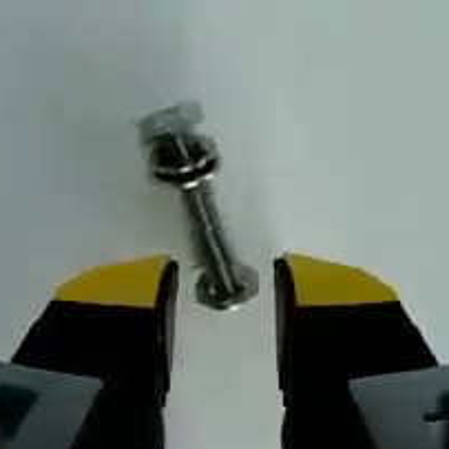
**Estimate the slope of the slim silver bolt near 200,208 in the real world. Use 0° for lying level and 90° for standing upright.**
2 degrees

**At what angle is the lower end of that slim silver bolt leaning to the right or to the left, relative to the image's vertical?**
19 degrees right

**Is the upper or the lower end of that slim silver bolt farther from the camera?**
lower

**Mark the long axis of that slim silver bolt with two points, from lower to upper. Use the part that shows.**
234,307 and 167,108

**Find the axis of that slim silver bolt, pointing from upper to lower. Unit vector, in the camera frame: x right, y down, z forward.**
x=0.31, y=0.92, z=0.23

